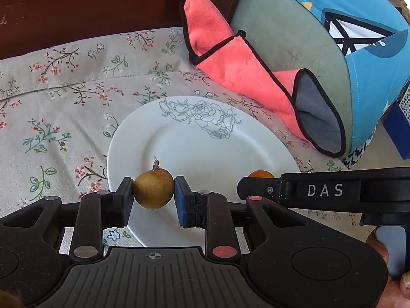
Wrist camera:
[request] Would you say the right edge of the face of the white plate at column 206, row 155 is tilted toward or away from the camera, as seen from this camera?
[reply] away from the camera
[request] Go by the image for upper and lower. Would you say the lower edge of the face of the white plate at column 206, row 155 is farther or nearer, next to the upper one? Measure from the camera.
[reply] nearer
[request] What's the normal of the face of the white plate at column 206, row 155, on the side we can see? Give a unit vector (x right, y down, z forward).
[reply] [0.36, -0.58, -0.73]
